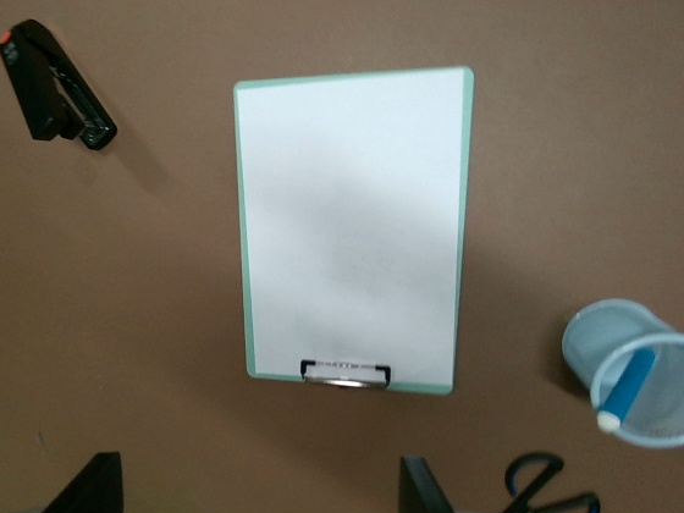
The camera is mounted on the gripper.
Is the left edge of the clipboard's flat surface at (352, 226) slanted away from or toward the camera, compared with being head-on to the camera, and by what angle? 8° away from the camera
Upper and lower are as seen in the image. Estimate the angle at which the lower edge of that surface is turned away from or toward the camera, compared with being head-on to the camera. 6° away from the camera
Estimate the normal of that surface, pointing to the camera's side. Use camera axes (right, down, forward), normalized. (-0.16, 0.16, -0.97)
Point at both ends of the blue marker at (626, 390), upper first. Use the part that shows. (649, 349) and (603, 430)
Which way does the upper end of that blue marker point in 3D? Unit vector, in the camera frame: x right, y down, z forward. (0.65, -0.41, 0.64)
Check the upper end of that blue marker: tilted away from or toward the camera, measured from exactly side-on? away from the camera
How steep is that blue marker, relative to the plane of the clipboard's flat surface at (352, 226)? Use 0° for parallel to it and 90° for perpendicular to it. 52°
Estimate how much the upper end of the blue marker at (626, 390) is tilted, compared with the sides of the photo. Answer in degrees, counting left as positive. -30
